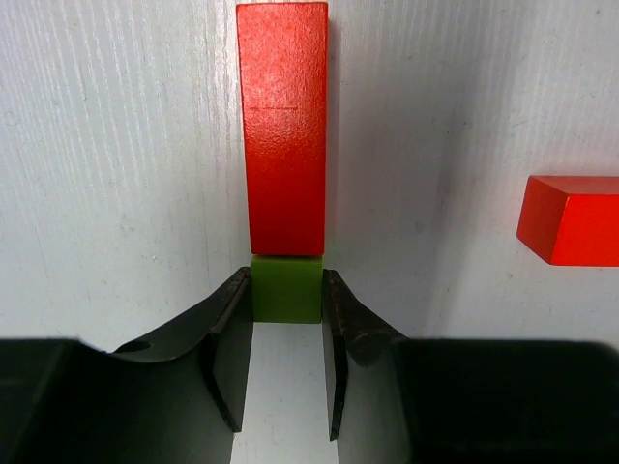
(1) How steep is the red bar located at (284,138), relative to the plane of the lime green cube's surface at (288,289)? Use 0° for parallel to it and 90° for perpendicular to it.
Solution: 6°
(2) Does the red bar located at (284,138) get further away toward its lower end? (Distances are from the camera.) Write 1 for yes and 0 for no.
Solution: 1
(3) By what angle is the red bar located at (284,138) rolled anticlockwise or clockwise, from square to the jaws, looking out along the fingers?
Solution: Clockwise by 1°
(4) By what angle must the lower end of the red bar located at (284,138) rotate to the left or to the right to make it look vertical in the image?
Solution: 0°
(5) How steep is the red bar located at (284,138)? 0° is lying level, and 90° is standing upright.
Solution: 1°
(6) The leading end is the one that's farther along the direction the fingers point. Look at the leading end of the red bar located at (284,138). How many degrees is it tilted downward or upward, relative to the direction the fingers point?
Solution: Upward by 62°
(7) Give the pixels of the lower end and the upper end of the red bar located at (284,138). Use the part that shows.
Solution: (284,255) and (284,3)
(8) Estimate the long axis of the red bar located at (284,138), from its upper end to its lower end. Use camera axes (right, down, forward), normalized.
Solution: (-0.03, 0.92, 0.38)
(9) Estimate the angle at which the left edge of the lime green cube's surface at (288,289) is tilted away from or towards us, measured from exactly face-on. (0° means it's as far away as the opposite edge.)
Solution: Away from us by 6°
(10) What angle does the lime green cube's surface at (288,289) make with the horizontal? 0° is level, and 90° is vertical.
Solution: 5°
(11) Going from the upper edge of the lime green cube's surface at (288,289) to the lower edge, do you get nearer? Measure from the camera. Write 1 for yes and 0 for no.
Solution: 0
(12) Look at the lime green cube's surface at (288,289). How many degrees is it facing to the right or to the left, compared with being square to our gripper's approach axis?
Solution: To the left by 3°
